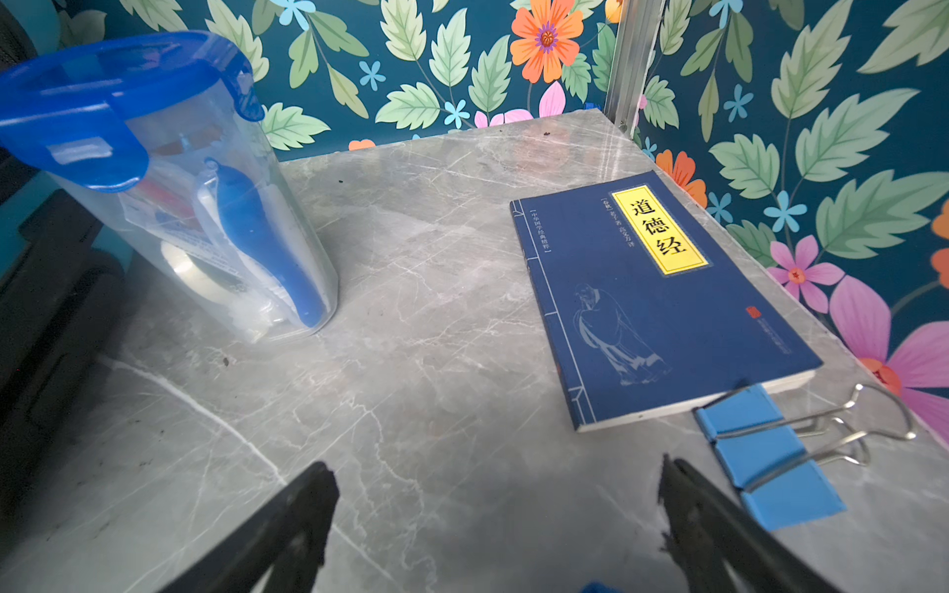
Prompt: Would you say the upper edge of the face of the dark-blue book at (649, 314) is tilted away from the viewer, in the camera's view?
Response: yes

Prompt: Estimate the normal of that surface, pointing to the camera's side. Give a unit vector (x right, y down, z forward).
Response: [-0.16, -0.65, -0.75]

